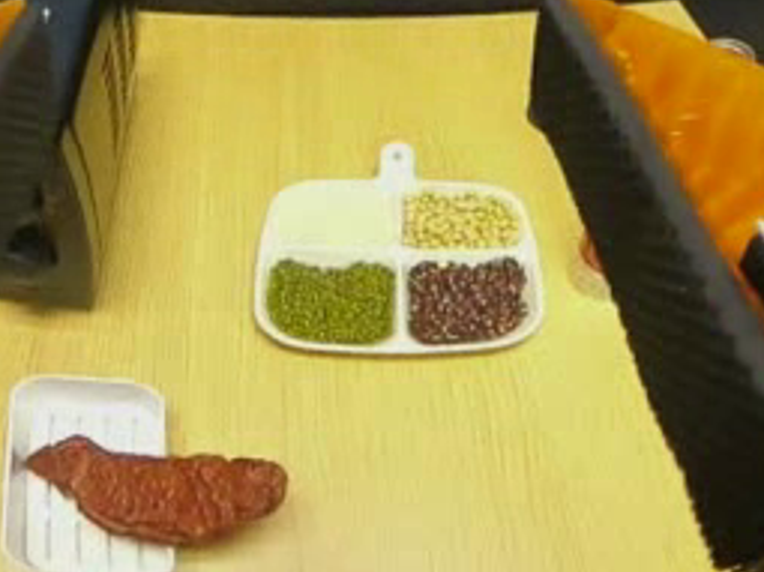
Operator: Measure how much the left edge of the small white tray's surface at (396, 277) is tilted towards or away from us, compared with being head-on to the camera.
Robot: 3° towards
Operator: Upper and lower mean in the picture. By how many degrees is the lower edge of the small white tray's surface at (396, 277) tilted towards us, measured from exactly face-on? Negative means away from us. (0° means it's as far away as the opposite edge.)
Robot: 32
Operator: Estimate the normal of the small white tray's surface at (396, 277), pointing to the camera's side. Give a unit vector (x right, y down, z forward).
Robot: x=0.03, y=-0.52, z=-0.85
